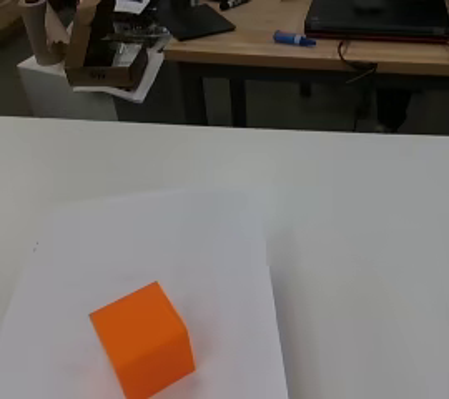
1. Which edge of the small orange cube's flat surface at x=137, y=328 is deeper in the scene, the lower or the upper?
upper
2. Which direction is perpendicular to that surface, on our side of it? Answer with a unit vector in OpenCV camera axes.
(-0.10, -0.73, -0.67)
